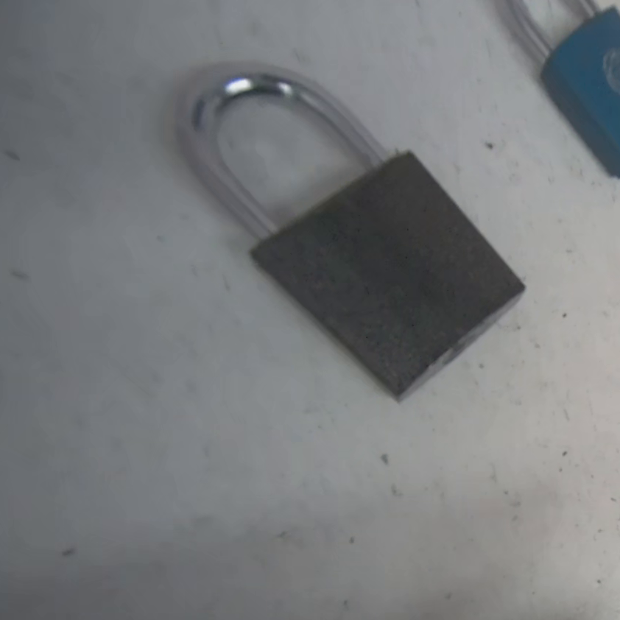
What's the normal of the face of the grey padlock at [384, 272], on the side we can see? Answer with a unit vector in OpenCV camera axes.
[-0.09, -0.36, -0.93]
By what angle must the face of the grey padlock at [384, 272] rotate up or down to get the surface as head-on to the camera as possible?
turn it 25° down
